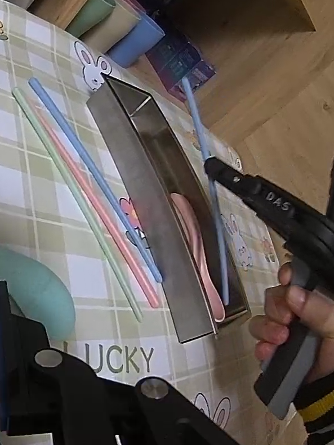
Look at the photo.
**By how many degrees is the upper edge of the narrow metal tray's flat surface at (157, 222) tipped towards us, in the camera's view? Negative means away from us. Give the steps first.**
Normal (right, down, forward): x=-0.61, y=0.05, z=-0.79
Result: 4

